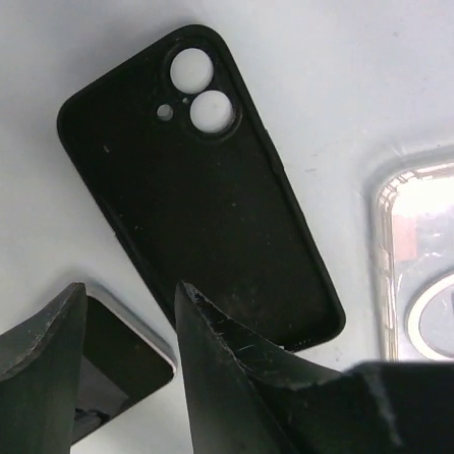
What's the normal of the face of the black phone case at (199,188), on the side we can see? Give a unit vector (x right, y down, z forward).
x=0.03, y=0.34, z=-0.94
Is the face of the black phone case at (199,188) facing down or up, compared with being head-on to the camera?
Down.
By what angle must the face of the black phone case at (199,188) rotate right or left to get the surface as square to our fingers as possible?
Turn it right by 12 degrees.
